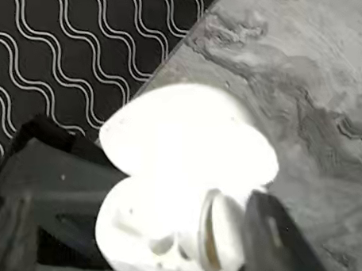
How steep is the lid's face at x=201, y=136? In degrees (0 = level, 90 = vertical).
33°.
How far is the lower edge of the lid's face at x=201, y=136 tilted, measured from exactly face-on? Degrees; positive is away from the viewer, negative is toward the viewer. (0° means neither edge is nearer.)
-6
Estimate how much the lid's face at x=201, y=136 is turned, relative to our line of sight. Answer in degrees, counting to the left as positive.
24
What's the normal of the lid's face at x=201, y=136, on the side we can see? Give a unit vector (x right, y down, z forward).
[-0.43, -0.09, -0.90]
